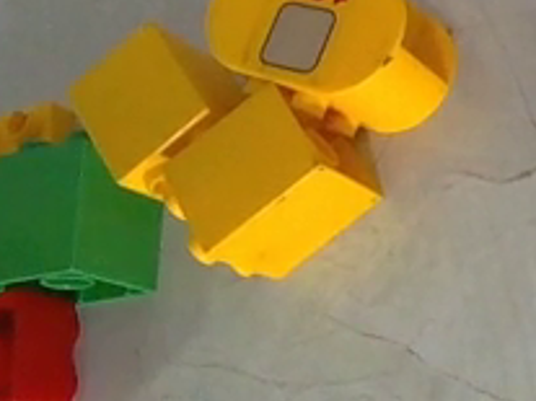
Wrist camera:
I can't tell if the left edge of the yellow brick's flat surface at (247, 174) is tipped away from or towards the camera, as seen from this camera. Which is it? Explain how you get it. Normal (right, down, forward): [-0.58, -0.27, -0.77]
Result: Away from the camera.
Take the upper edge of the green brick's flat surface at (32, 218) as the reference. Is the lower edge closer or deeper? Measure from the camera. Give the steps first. Normal (right, down, forward): [-0.57, -0.28, -0.77]
Result: Closer.
